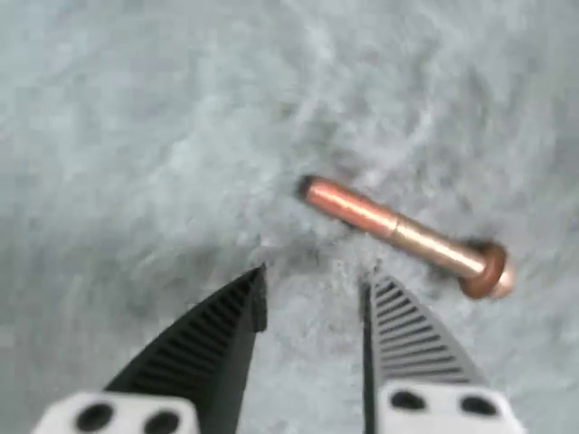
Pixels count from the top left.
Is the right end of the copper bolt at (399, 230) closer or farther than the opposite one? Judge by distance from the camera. Farther.
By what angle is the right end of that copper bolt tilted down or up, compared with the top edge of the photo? Down by 26 degrees.
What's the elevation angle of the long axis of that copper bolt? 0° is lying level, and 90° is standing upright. 1 degree.
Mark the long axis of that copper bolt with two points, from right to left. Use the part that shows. (513, 285) and (300, 183)
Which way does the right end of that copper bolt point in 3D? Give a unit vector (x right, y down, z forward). (0.88, 0.40, 0.28)
